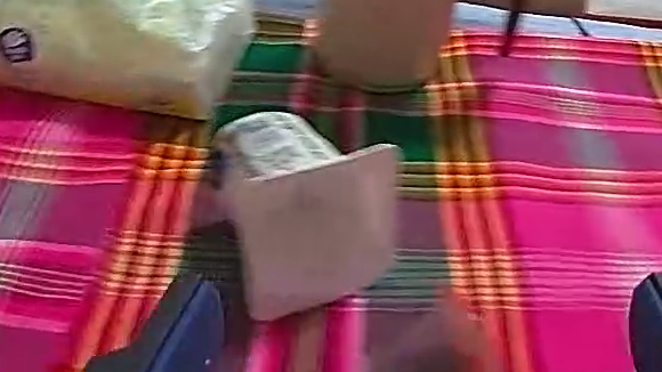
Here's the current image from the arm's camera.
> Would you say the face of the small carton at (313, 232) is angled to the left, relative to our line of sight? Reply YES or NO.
NO
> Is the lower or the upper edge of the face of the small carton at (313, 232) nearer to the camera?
upper
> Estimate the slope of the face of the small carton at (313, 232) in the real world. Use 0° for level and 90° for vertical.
80 degrees
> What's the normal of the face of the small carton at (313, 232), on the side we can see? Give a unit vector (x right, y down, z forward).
x=0.47, y=0.46, z=-0.75
